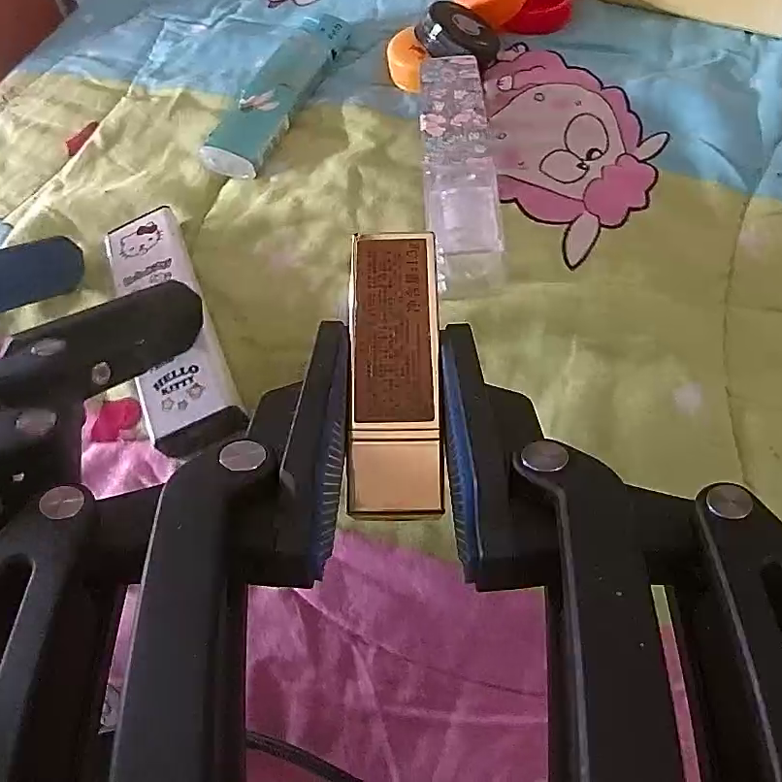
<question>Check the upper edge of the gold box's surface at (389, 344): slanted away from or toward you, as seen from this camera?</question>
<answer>Away.</answer>
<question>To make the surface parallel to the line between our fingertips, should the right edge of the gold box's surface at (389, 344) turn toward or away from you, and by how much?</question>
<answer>Turn it away from me by 6 degrees.</answer>
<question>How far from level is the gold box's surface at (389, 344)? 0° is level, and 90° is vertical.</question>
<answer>5 degrees.</answer>
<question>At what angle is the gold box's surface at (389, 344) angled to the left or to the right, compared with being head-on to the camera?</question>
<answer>Left by 7 degrees.</answer>
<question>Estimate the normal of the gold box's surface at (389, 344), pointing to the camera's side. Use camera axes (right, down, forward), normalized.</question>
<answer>[-0.11, -0.30, -0.95]</answer>
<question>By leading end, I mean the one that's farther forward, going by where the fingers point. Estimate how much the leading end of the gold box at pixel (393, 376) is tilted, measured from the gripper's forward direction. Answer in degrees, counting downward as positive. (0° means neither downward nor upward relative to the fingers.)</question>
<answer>-40</answer>
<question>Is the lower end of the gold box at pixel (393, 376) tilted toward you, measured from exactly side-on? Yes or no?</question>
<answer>Yes.</answer>
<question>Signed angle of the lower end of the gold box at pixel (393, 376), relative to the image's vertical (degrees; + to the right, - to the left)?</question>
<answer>-1</answer>
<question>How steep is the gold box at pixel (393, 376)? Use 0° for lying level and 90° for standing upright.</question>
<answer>5 degrees.</answer>
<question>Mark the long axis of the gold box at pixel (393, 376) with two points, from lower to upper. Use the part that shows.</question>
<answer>(391, 518) and (396, 233)</answer>
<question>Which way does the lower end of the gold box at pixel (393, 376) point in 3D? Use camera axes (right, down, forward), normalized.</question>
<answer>[-0.02, 0.96, -0.27]</answer>
